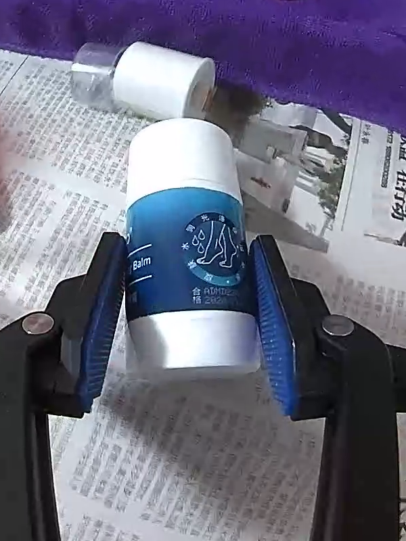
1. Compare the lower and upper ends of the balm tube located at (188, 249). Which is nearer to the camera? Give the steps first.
Ends: upper (180, 118); lower (196, 380)
Axis, lower to upper (right, down, forward): (-0.07, -0.97, 0.23)
Result: lower
